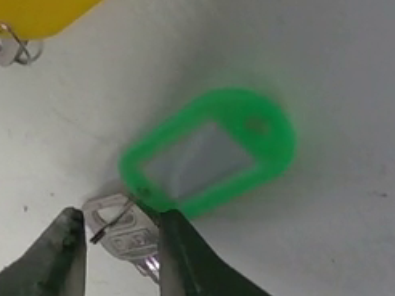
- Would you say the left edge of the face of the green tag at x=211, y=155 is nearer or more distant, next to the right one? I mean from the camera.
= More distant.
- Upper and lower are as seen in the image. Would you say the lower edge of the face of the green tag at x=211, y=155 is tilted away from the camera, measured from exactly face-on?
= Yes.
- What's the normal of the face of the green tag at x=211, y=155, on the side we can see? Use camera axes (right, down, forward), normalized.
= [-0.46, 0.52, -0.72]
